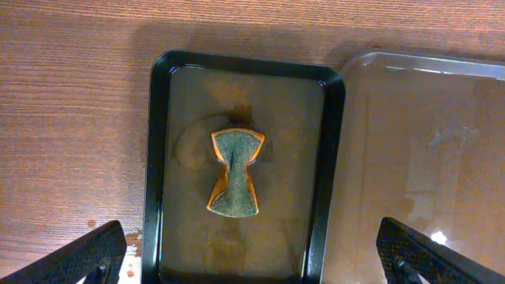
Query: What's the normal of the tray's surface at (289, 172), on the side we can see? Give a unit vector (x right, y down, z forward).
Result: [0.05, 0.10, -0.99]
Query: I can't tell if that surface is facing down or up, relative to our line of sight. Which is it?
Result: Down.
